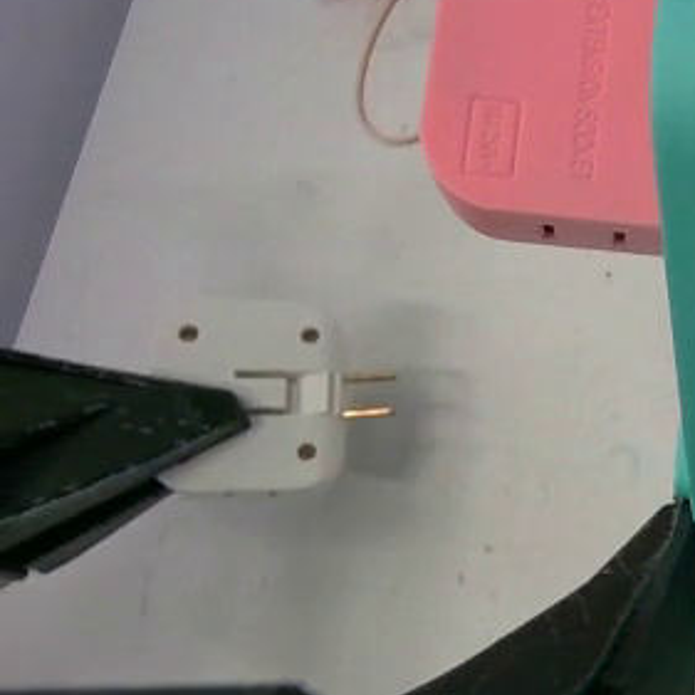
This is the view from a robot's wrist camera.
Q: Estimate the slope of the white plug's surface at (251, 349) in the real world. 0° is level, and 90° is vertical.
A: 56°
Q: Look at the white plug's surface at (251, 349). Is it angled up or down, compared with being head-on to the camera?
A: up
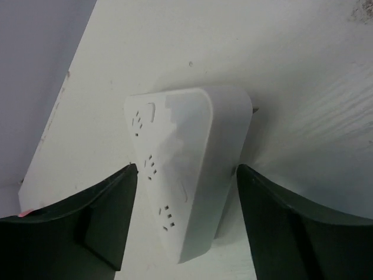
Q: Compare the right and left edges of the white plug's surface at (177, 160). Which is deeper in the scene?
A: left
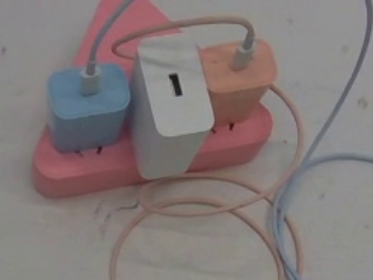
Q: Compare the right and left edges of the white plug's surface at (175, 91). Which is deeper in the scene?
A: right
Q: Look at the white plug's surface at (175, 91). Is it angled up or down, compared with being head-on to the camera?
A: up
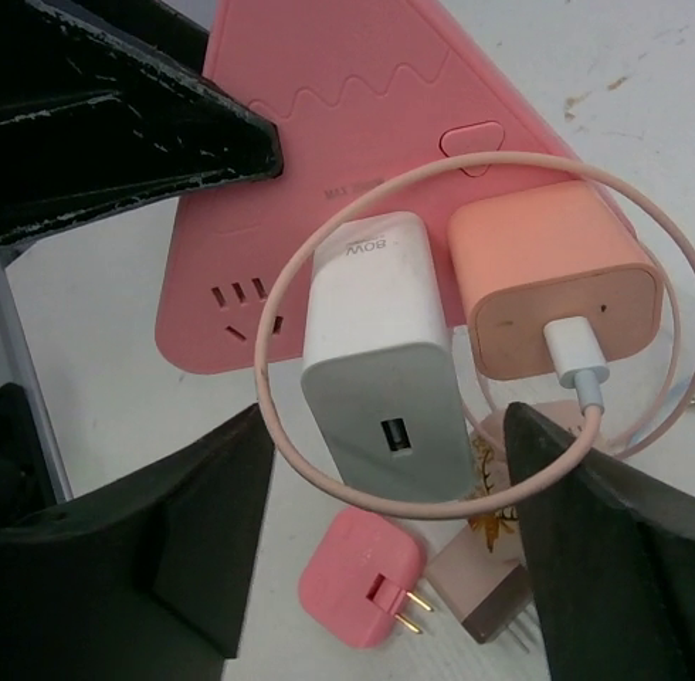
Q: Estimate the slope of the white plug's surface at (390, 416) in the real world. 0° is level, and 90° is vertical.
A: 64°
